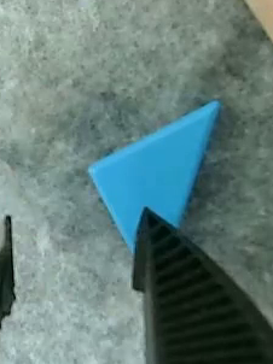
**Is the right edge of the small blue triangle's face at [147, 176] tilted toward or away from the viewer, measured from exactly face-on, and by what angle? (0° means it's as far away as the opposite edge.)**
away by 4°

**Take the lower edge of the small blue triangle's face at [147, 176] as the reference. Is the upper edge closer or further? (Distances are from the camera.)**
closer

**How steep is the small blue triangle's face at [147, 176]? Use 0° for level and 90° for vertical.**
7°

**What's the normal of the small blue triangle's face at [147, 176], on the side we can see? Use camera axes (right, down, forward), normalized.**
[0.05, 0.20, -0.98]

